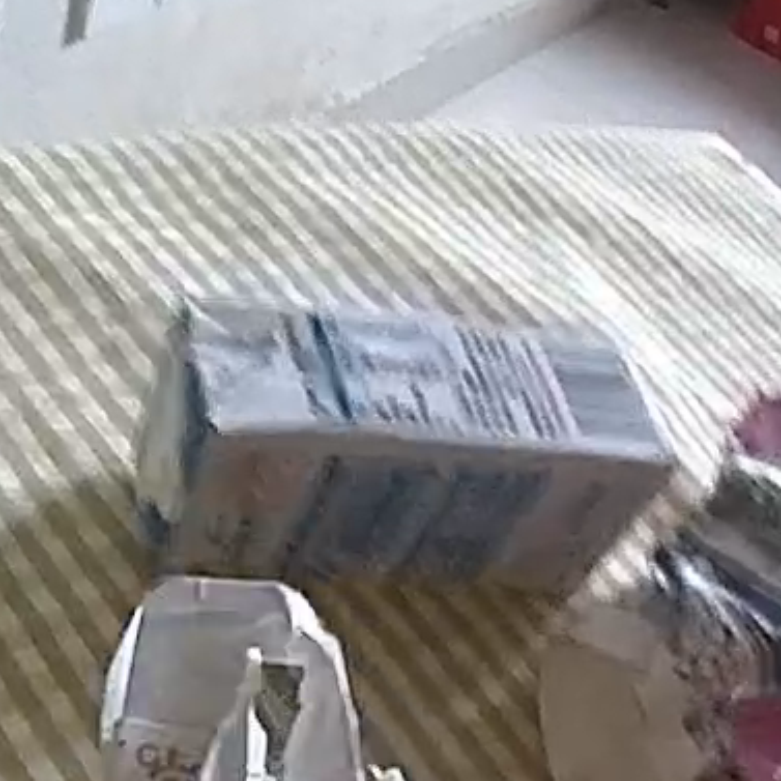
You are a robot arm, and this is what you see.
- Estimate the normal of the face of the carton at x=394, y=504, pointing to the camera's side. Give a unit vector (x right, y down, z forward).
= (0.25, 0.71, -0.66)
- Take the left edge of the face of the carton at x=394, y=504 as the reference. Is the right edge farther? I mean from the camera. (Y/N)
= Y
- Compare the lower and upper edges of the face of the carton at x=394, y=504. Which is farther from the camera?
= lower
